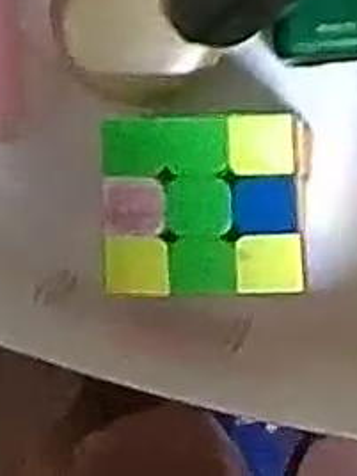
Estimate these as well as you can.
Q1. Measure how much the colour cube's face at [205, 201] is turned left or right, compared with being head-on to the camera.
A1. left by 9 deg

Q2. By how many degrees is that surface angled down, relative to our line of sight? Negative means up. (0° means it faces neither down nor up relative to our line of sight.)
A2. 3

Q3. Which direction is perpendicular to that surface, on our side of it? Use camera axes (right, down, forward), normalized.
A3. x=-0.18, y=0.08, z=-0.98

